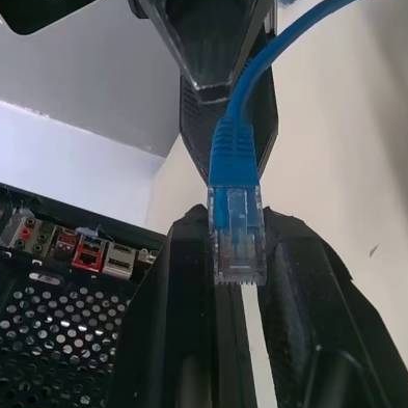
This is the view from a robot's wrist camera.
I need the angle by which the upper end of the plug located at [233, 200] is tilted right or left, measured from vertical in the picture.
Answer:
3° left
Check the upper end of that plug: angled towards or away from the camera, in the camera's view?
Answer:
away
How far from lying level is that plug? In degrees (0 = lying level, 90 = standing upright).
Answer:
10°
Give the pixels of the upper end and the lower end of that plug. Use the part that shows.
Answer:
[228, 116] and [237, 285]
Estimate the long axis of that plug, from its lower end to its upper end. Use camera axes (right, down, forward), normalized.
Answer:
x=-0.02, y=-0.92, z=0.40
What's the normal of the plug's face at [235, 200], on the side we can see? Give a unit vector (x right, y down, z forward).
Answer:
x=0.06, y=-0.39, z=-0.92
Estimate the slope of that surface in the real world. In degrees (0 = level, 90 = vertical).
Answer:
71°
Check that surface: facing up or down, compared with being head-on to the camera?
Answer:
up
